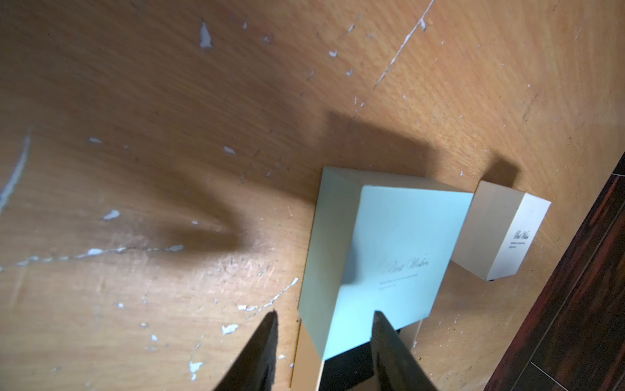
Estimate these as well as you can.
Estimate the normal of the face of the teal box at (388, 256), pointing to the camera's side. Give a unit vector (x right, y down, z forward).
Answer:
x=0.44, y=0.32, z=-0.84
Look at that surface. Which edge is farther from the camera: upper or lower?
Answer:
lower
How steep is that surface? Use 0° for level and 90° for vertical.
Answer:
1 deg
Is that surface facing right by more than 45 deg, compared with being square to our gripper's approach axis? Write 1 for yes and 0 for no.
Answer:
0
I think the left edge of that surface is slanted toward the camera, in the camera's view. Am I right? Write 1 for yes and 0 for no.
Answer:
1
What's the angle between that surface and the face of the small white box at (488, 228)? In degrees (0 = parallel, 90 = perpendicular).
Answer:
87 deg
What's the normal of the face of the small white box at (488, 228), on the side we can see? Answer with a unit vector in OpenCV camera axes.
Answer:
x=-0.84, y=-0.08, z=-0.53
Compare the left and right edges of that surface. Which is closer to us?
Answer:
right
